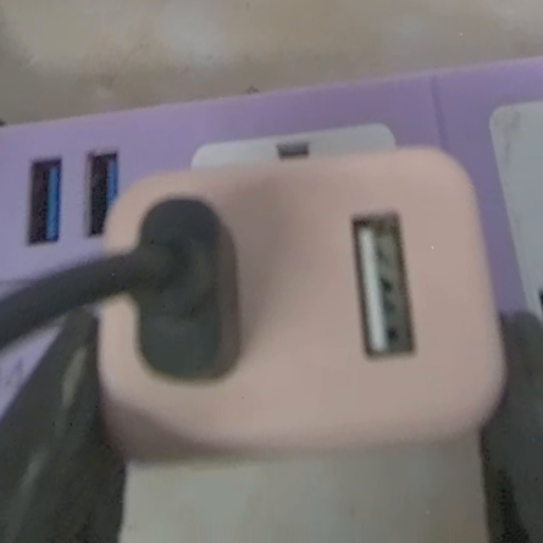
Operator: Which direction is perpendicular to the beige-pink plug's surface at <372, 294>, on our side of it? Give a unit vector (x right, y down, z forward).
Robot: (-0.03, -0.04, -1.00)
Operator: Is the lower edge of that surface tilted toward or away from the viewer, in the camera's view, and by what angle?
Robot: 1° toward
